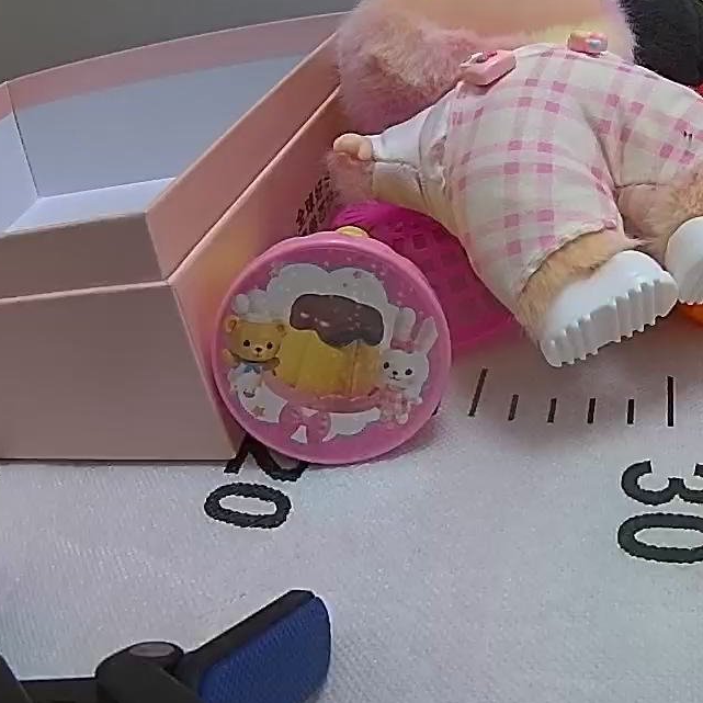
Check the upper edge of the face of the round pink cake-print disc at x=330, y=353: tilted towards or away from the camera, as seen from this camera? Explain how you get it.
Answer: Normal (right, down, forward): (-0.13, 0.35, -0.93)
Result: towards the camera
